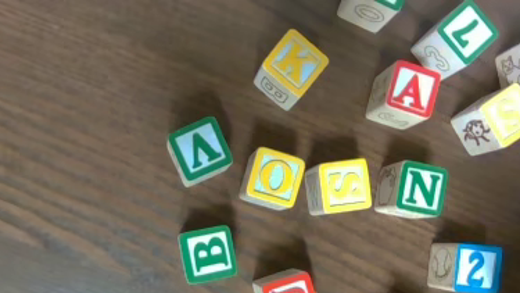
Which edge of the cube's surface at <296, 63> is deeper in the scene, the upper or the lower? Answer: Upper
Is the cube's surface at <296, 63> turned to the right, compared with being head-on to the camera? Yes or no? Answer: Yes
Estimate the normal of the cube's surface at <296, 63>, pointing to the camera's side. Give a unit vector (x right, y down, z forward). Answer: [0.18, -0.18, -0.97]
